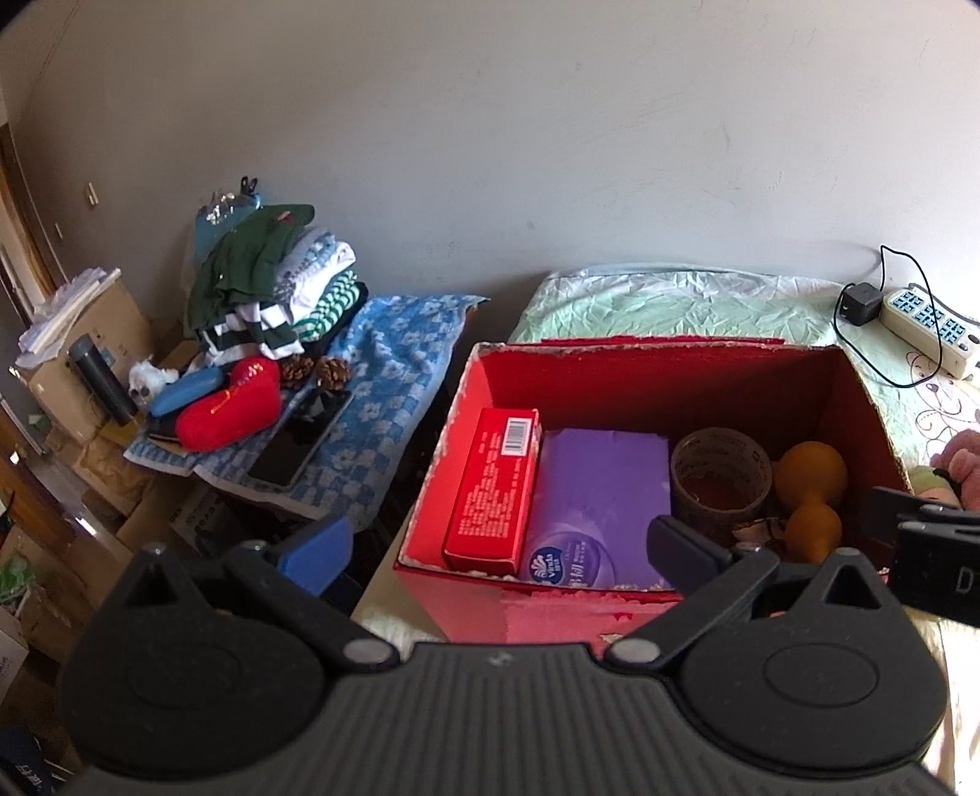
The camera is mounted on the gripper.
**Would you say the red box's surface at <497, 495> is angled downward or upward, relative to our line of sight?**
Up.

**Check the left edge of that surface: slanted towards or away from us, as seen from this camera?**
Away.

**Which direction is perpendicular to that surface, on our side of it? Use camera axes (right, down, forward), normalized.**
x=-0.15, y=-0.73, z=-0.67

